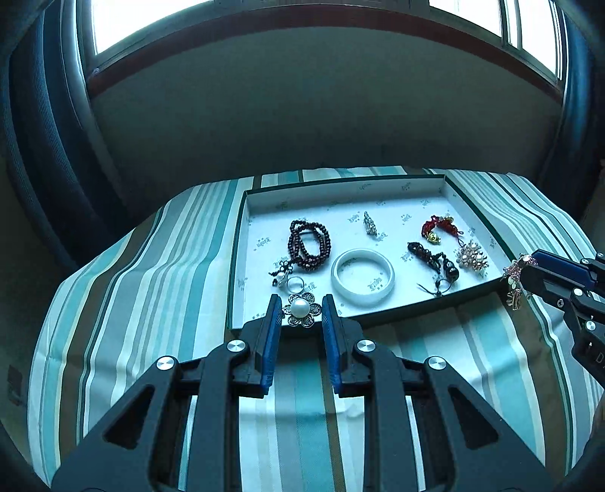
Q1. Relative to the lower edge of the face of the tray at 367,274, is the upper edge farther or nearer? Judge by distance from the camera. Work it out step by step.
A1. Normal (right, down, forward): x=-0.08, y=-0.69, z=-0.72
Result: farther

